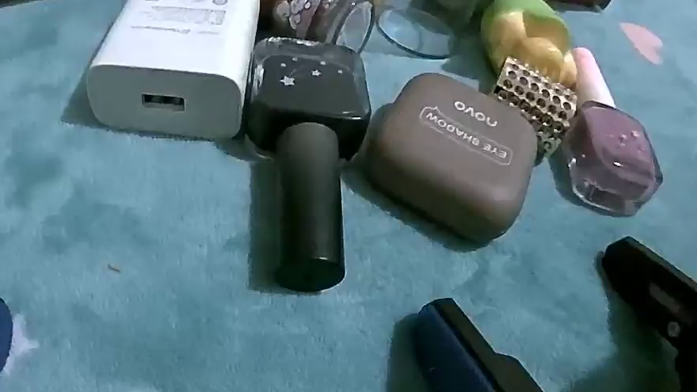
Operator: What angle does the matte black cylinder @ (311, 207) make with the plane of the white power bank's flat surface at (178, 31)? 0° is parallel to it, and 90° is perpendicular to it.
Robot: 4°
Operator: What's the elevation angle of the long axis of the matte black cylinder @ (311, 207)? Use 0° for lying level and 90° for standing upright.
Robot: 3°
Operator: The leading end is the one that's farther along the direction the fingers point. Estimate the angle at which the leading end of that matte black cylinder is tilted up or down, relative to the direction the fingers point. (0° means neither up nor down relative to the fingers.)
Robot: 39° up
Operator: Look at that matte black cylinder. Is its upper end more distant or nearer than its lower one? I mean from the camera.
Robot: More distant
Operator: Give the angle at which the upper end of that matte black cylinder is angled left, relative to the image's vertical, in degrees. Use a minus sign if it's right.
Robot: 3
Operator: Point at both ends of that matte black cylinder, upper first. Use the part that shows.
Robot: (306, 122) and (314, 291)
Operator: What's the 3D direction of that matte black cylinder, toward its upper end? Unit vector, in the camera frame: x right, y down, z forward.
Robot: [-0.09, -0.85, 0.52]
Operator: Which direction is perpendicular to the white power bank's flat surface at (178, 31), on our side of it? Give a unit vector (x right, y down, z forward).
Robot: [0.23, -0.58, -0.78]
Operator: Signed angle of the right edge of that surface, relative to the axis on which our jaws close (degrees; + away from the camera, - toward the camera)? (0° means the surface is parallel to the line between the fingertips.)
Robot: 0
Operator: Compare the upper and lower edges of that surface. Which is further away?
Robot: The upper edge
